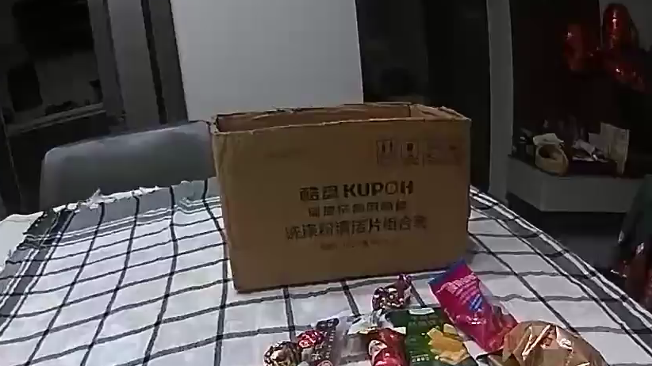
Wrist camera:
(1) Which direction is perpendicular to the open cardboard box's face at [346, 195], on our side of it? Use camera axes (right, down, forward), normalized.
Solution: x=0.20, y=0.27, z=-0.94
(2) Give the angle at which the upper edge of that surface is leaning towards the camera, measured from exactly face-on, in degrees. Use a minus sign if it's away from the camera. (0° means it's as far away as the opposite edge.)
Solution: 17
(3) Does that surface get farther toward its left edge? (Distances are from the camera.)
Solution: no
